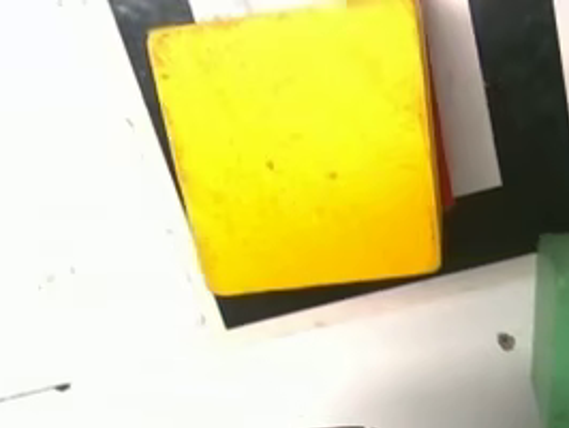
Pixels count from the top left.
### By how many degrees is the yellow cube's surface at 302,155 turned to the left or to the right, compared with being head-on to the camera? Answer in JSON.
{"direction": "left", "degrees": 8}

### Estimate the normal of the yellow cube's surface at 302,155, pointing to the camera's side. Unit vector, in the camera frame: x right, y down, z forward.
(-0.16, 0.20, -0.97)

